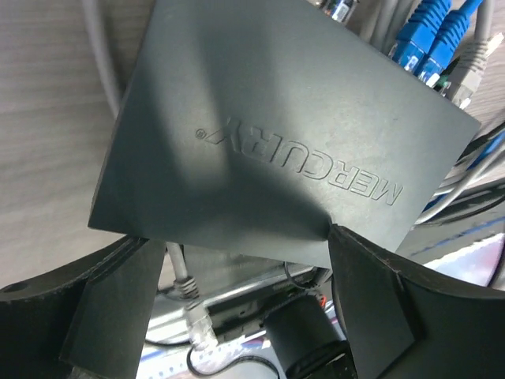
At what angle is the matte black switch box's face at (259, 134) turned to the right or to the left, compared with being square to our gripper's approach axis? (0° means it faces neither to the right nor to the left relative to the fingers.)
right by 18°

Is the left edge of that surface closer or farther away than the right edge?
closer

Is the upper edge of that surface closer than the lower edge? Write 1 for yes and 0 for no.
1

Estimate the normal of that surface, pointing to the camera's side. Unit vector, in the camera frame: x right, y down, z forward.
[0.30, 0.43, -0.85]

